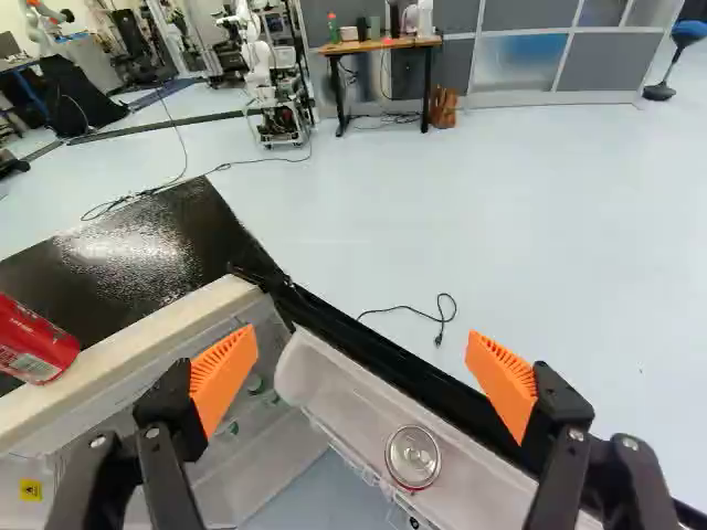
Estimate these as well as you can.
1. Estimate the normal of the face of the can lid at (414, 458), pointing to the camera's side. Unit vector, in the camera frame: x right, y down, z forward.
(-0.16, -0.62, -0.77)
